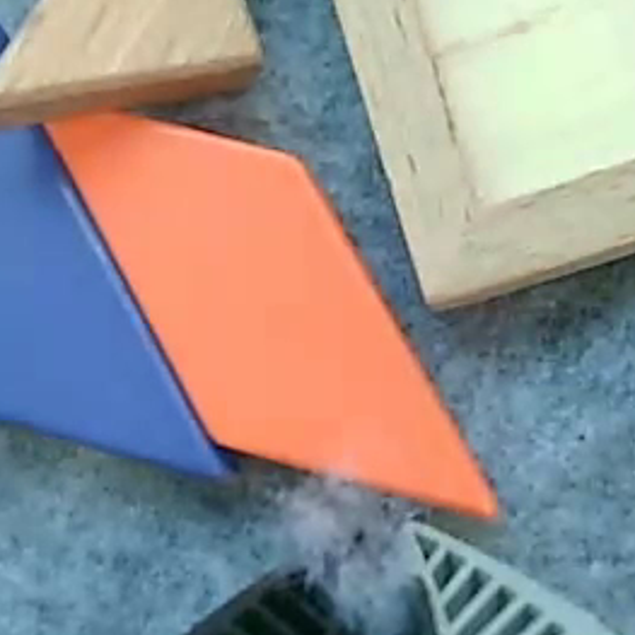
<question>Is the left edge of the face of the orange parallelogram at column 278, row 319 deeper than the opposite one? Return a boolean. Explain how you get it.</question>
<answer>Normal (right, down, forward): (-0.21, -0.11, -0.97)
Result: True</answer>
